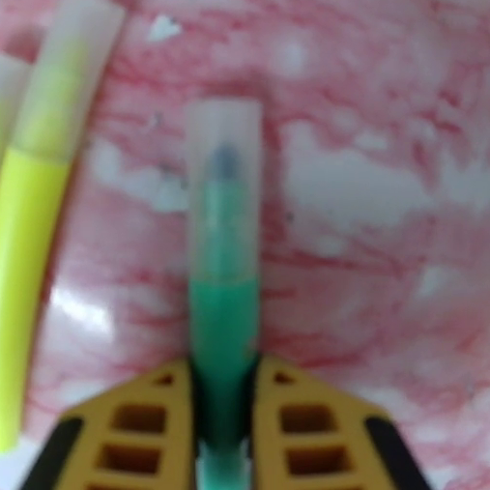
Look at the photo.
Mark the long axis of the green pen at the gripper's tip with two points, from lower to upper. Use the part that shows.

(224, 489) and (225, 99)

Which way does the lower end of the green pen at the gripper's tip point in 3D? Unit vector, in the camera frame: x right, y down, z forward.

[-0.01, 0.98, 0.19]

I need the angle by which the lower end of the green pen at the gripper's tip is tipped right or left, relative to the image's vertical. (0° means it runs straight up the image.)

0 degrees

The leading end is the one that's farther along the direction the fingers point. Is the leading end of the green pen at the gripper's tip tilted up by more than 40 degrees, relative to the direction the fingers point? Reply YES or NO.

YES

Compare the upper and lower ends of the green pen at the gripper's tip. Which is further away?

lower

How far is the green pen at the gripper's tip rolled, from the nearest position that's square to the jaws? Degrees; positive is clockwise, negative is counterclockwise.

1

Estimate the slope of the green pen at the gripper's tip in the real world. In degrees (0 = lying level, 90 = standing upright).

4 degrees

